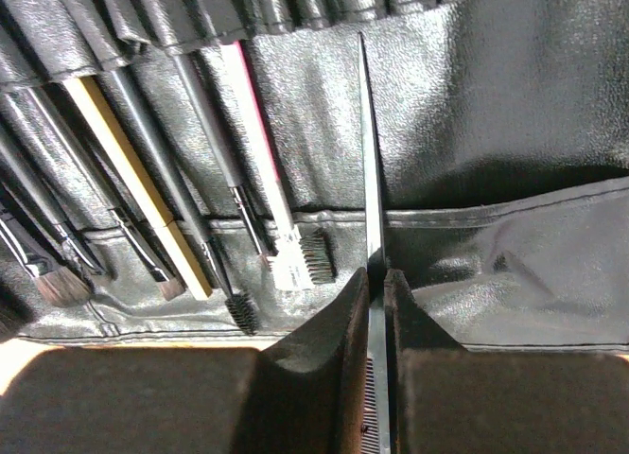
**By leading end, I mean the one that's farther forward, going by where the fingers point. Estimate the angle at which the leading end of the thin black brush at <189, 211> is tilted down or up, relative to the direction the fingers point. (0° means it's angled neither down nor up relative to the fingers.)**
Up by 71 degrees

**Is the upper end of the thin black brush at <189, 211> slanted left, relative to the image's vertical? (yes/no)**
Yes

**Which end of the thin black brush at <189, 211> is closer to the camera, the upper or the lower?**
The upper end

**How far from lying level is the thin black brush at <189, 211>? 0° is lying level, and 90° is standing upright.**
3 degrees

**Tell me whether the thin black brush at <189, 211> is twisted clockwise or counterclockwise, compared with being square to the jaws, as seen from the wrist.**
Counterclockwise

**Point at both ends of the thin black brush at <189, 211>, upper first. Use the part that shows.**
<117, 69> and <253, 334>

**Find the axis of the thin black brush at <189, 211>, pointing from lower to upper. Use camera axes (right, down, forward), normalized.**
x=-0.29, y=-0.84, z=-0.46

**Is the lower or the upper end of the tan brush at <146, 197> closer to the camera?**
The upper end

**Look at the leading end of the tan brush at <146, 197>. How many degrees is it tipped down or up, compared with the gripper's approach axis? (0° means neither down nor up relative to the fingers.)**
Up by 72 degrees

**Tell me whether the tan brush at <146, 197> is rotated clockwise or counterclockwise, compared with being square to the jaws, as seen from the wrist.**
Counterclockwise

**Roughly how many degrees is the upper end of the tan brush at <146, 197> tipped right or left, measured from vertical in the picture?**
Left by 30 degrees

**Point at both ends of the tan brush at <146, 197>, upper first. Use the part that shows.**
<77, 77> and <205, 299>

